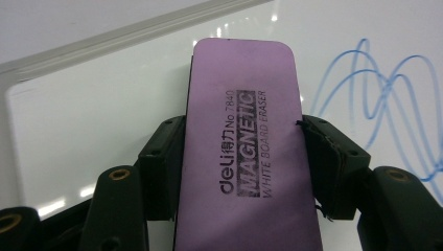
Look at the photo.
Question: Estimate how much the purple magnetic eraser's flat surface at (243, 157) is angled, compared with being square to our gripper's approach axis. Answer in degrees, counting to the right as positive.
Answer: 4

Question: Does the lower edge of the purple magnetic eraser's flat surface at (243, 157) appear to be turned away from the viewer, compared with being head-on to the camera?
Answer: no

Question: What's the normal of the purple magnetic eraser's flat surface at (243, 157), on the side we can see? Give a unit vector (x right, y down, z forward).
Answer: (0.05, -0.38, -0.92)

